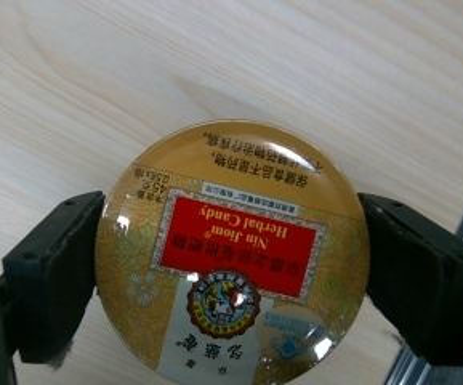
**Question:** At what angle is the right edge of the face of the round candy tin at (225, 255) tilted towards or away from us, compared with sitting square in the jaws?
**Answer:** 1 deg away

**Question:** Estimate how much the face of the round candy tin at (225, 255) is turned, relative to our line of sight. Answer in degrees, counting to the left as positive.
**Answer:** -6

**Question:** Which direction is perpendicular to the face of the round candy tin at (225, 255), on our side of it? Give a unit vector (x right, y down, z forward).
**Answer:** [0.12, 0.02, -0.99]

